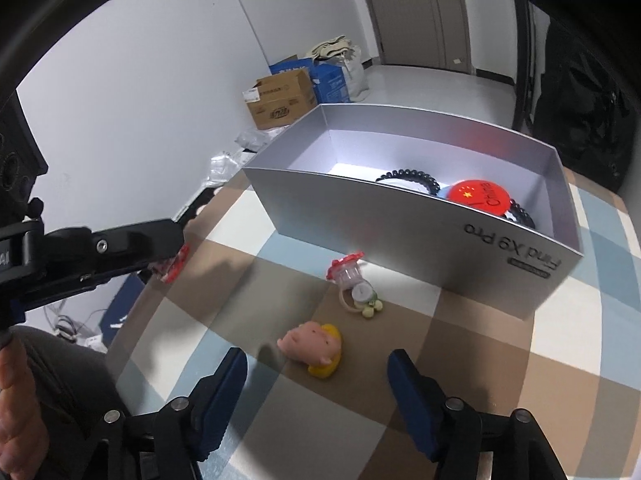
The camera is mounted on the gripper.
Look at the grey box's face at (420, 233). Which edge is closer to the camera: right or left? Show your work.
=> Normal (right, down, forward): x=-0.50, y=0.72, z=-0.48
Result: right
